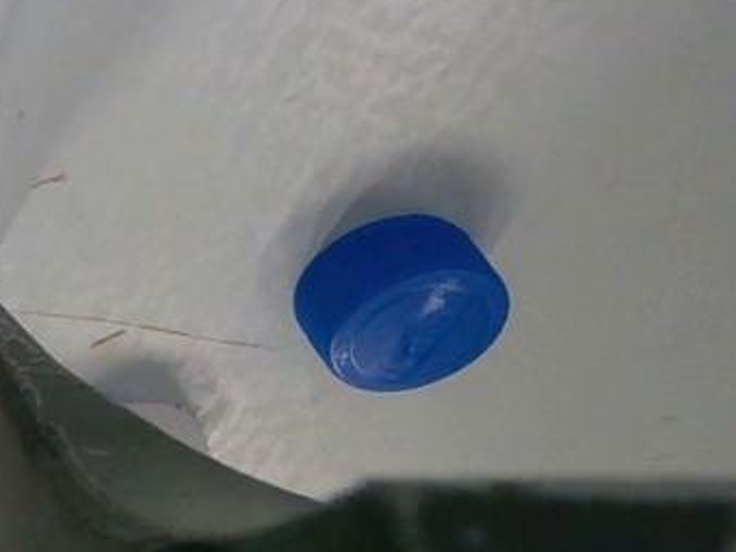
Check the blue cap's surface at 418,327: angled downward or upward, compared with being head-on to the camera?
Down.

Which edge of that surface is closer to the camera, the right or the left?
Left.

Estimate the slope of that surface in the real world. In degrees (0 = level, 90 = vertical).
3 degrees.

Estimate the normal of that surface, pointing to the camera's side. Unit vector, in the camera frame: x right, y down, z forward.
[0.37, 0.64, -0.67]

